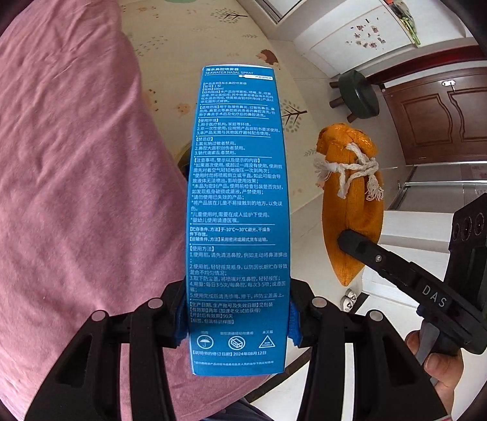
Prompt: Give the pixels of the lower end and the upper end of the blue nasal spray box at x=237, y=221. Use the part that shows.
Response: x=236, y=377 and x=237, y=64

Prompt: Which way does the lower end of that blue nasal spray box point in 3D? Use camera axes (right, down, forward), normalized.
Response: x=0.00, y=0.98, z=-0.18

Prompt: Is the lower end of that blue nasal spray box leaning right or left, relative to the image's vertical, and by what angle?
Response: 0 degrees

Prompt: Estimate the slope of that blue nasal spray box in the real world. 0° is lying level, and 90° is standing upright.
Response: 7 degrees

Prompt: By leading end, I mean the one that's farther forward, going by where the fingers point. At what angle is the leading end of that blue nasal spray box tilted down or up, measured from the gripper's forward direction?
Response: 66 degrees up

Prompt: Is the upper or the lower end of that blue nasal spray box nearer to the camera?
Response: The lower end

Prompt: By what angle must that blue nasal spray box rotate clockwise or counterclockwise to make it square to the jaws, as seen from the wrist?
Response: 0 degrees

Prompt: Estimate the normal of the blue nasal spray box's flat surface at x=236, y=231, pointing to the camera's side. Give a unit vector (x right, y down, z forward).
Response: x=0.08, y=-0.18, z=-0.98

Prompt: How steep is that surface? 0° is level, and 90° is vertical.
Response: 24 degrees

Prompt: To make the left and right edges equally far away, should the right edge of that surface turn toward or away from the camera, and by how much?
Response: Turn it 3 degrees toward the camera

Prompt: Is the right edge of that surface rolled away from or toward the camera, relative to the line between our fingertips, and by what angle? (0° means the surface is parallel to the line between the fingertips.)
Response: 2 degrees away from the camera

